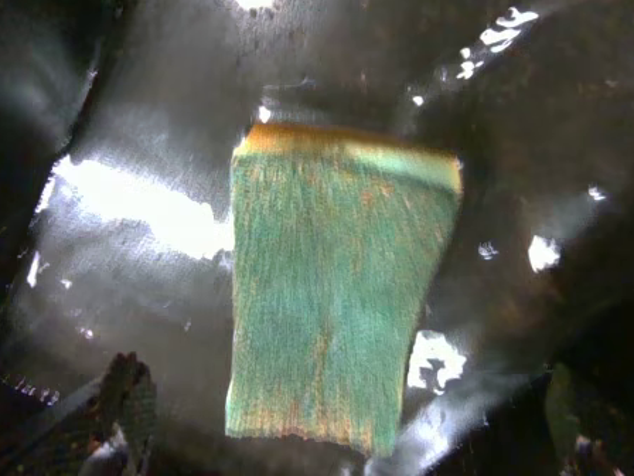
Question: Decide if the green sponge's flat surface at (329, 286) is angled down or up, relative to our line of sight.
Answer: Down.

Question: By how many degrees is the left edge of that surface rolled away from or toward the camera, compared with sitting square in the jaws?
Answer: 4° away.

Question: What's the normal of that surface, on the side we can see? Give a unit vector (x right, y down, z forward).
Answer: x=-0.15, y=0.44, z=-0.88

